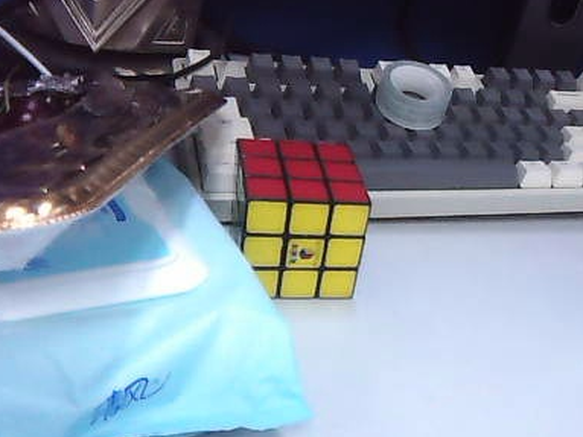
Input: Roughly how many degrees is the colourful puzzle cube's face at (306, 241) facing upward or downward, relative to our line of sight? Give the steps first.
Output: Normal (right, down, forward): (0.05, 0.63, -0.78)
Result: 41° down
